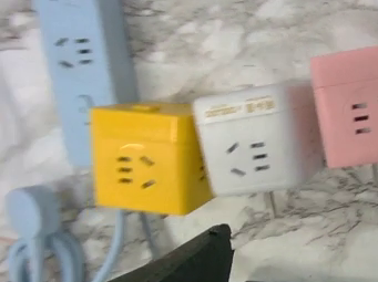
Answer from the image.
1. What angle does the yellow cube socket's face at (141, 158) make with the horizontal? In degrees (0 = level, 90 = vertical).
1°.
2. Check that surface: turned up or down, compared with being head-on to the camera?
Down.
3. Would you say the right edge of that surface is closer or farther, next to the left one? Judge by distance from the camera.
Closer.
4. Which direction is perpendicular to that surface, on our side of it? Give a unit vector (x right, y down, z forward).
x=-0.48, y=0.15, z=-0.86
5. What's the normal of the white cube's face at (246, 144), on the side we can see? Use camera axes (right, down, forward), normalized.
x=-0.47, y=0.17, z=-0.86
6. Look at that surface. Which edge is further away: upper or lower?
Lower.
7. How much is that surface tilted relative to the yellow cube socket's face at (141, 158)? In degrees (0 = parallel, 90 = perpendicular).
1°.
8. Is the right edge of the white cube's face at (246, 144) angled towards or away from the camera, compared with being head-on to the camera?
Towards.
